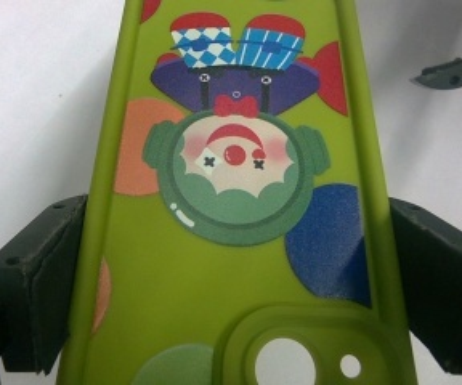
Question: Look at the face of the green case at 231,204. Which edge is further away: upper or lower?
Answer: The upper edge

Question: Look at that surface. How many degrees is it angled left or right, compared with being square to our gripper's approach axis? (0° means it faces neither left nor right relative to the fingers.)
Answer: 1° left

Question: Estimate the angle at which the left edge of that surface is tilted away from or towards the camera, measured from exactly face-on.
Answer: 4° towards the camera

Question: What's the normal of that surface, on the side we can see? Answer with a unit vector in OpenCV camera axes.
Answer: x=0.07, y=-0.35, z=-0.94

